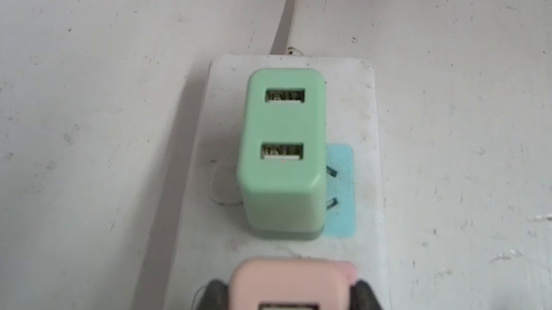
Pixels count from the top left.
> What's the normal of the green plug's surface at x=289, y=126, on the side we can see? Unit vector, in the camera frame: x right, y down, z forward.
x=-0.06, y=-0.40, z=-0.92
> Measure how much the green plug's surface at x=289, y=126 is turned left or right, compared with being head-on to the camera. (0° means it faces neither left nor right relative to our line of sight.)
2 degrees left
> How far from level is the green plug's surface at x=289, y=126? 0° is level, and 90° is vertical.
1 degree
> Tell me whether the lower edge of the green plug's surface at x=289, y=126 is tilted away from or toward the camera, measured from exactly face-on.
Toward the camera
